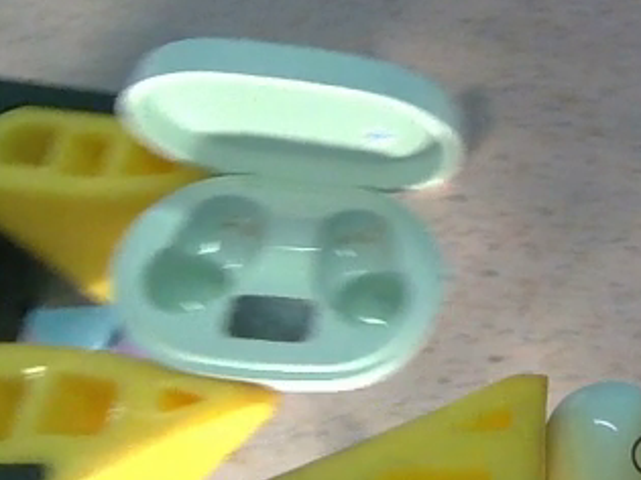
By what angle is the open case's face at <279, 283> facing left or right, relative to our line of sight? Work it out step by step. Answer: Normal (right, down, forward): x=-0.09, y=-0.43, z=-0.90
Result: 8 deg left.
